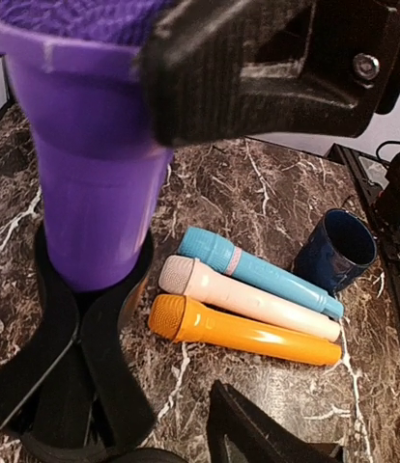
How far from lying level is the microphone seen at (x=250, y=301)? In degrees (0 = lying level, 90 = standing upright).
5°
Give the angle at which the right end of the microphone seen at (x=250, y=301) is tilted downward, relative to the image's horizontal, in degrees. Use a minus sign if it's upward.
20
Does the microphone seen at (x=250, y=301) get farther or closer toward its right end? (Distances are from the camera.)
farther
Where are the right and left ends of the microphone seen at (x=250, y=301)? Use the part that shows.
(x=339, y=333) and (x=162, y=269)
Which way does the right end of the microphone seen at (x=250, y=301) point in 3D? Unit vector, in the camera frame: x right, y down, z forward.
[0.93, 0.34, 0.15]
